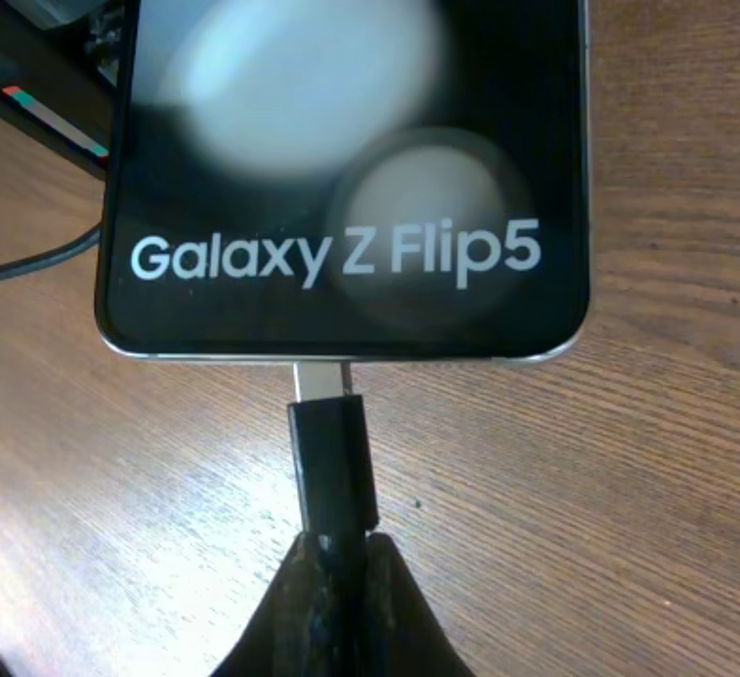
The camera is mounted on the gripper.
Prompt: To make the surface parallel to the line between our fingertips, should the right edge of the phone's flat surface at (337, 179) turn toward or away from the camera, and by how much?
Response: turn it away from the camera by 13°

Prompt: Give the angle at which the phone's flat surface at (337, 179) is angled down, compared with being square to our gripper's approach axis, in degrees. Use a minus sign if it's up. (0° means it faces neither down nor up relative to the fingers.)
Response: -33

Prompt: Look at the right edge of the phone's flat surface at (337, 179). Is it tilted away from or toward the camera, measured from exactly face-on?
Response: toward

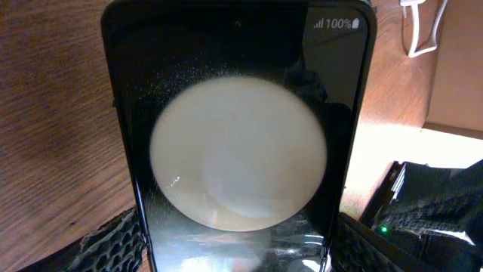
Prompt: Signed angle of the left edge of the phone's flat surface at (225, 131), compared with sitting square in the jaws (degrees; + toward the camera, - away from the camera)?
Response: 1

